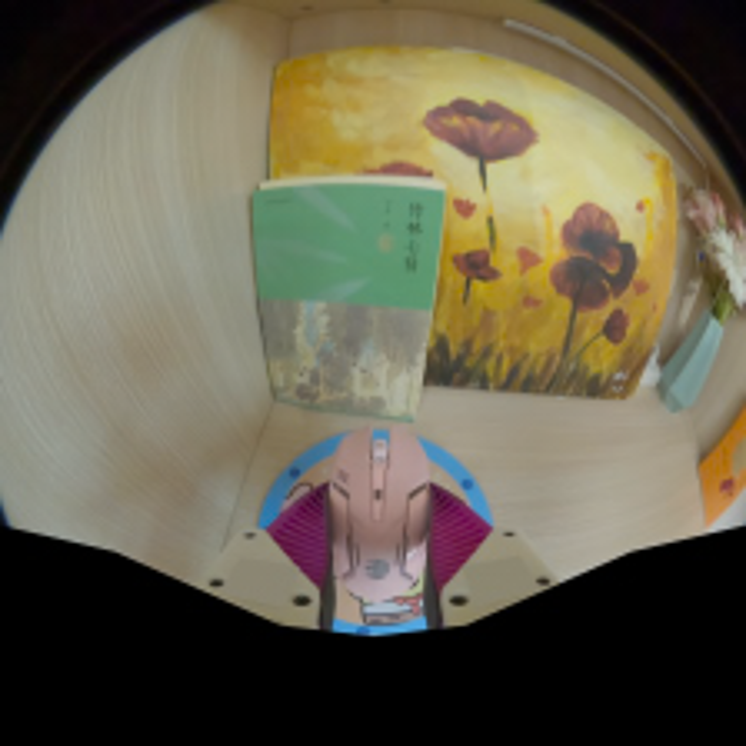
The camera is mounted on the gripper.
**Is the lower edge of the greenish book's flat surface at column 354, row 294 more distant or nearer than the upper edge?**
more distant

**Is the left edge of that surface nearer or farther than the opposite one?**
farther

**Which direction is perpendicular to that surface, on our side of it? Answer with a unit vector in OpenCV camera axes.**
(-0.16, 0.54, -0.82)

